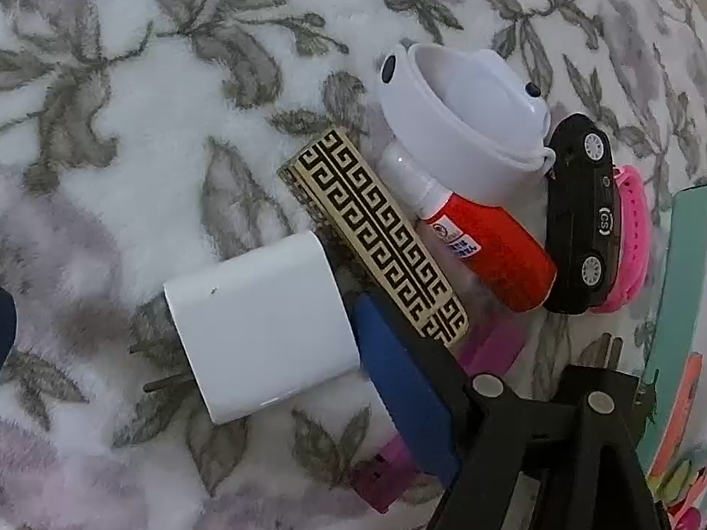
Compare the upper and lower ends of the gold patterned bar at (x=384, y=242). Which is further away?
lower

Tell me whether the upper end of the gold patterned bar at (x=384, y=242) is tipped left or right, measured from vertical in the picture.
left

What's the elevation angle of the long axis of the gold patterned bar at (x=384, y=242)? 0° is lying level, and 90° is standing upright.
1°

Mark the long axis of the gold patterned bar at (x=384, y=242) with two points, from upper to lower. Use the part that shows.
(x=307, y=143) and (x=455, y=343)

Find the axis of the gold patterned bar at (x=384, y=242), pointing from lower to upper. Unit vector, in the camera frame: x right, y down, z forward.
(-0.60, -0.77, -0.24)

